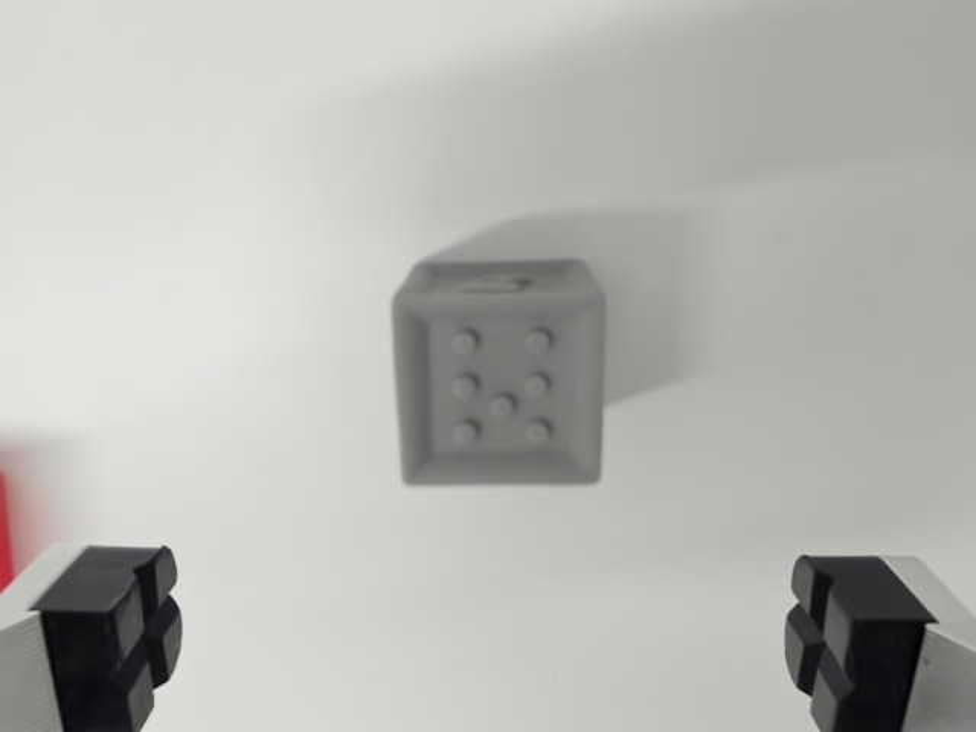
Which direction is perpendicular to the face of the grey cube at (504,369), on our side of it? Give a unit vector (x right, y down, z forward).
[0.00, 0.30, -0.95]
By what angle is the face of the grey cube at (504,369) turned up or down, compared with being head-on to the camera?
Down by 18 deg
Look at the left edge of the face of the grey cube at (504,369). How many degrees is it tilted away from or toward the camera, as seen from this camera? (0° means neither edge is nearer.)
Toward the camera by 1 deg
